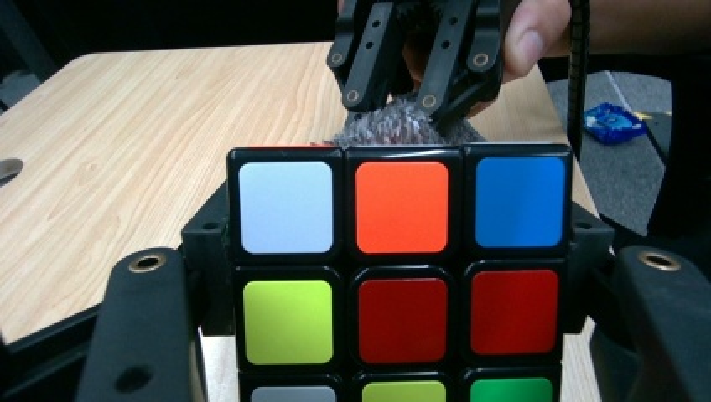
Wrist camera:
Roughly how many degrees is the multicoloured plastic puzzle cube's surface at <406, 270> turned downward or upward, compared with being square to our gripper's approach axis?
10° up.
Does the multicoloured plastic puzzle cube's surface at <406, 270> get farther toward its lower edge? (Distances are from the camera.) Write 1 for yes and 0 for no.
1
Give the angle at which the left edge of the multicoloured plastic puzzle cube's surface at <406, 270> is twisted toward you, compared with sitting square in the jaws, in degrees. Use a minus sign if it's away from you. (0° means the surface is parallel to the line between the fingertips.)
-1
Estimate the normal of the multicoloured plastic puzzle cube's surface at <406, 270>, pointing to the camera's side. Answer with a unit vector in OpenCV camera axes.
(-0.01, 0.13, -0.99)
